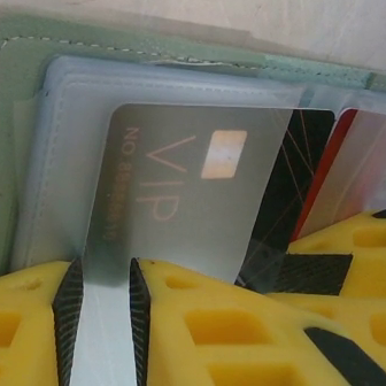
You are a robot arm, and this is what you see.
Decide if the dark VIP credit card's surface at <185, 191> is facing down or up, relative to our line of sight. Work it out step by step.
Normal (right, down, forward): x=0.57, y=0.47, z=-0.68
Result: down
